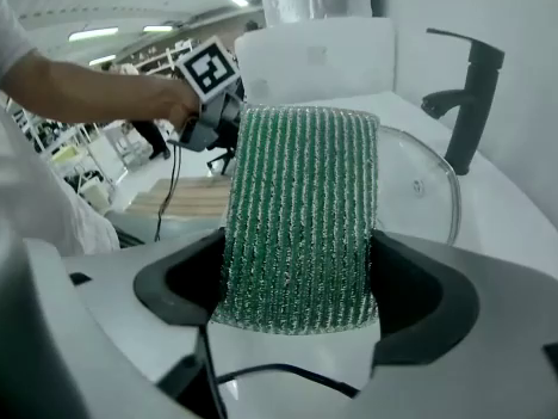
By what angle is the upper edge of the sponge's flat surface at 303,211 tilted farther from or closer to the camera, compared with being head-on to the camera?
Closer by 2°
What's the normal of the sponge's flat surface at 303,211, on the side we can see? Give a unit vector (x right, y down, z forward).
(0.00, 0.02, -1.00)
